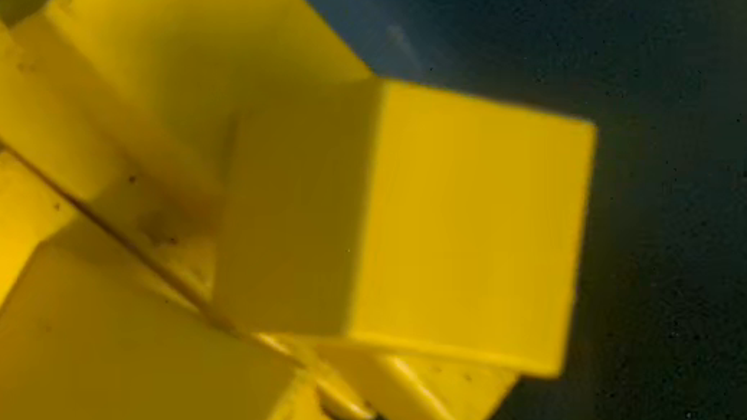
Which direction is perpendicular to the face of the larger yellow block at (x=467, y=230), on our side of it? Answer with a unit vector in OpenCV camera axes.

x=0.61, y=0.01, z=-0.80

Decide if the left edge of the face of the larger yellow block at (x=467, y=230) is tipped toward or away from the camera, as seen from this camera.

toward

